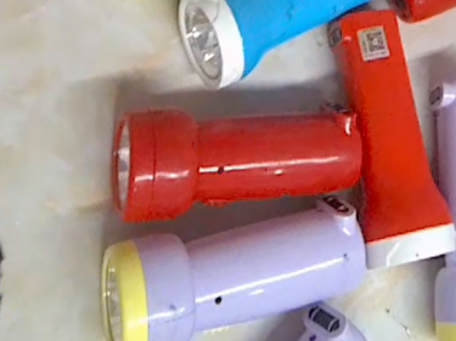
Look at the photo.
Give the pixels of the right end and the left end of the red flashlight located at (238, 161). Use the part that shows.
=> (361, 152) and (113, 170)
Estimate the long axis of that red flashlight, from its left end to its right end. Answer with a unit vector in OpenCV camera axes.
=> (0.93, -0.05, 0.37)
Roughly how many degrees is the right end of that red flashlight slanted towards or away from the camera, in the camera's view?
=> away by 23 deg
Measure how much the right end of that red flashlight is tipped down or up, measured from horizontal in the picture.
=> up by 4 deg
